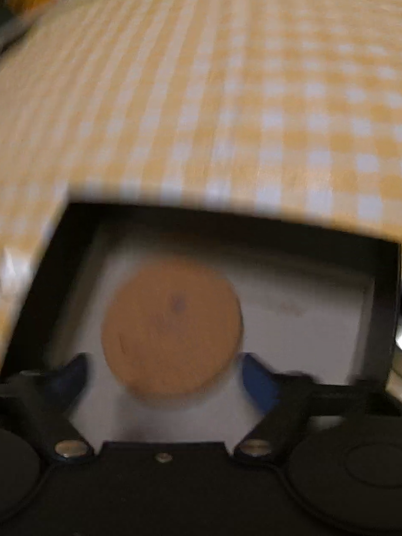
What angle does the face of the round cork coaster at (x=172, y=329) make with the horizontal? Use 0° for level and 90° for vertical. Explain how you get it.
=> Normal (right, down, forward): [-0.22, -0.36, -0.91]
Up: [-0.23, -0.30, -0.93]
Result: 4°
